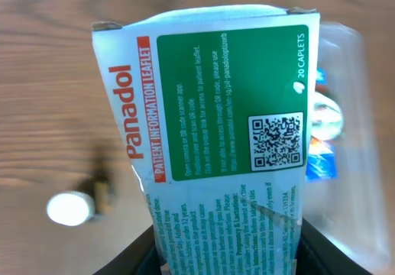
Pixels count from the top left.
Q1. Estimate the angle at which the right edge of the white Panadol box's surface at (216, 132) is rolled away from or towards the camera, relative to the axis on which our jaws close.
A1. 2° away from the camera.

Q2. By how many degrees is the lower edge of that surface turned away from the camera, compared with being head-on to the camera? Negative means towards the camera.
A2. 14

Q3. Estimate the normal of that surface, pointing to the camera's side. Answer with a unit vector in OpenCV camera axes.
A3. x=-0.08, y=0.26, z=-0.96

